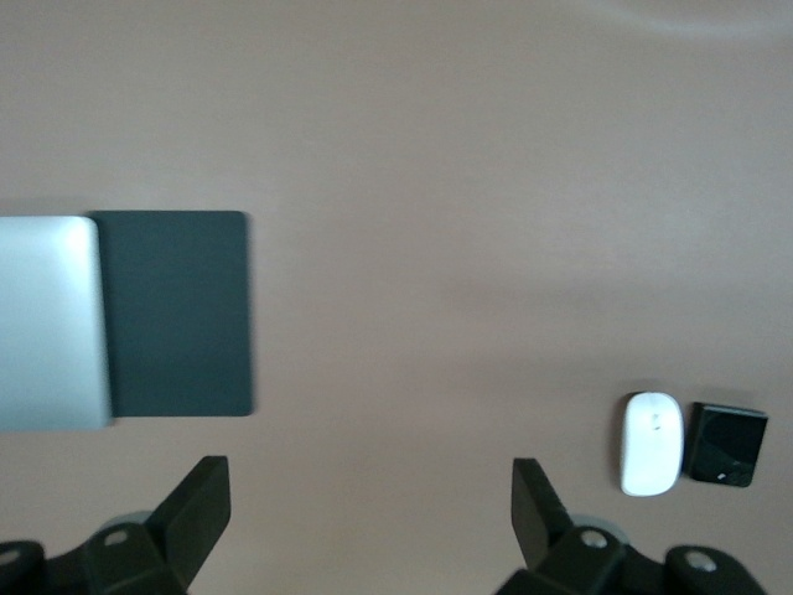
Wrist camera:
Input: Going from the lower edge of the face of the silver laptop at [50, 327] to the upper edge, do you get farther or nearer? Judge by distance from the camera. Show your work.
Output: Normal (right, down, forward): x=0.03, y=0.11, z=-0.99
Result: nearer
